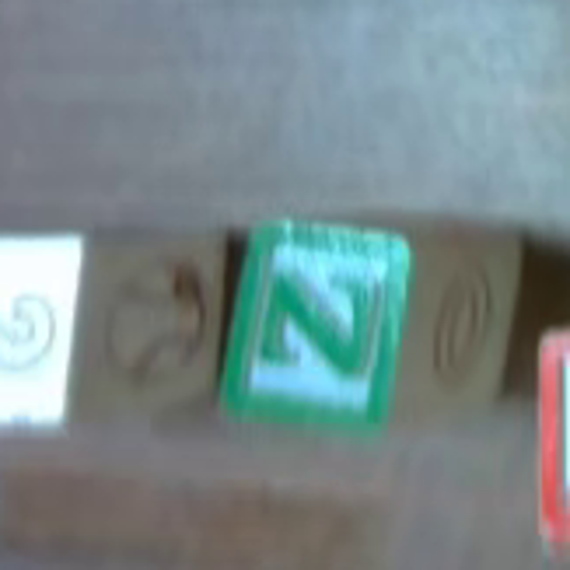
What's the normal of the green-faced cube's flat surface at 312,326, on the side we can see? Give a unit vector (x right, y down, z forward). [-0.67, 0.06, -0.74]
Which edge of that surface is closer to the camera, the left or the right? The right edge
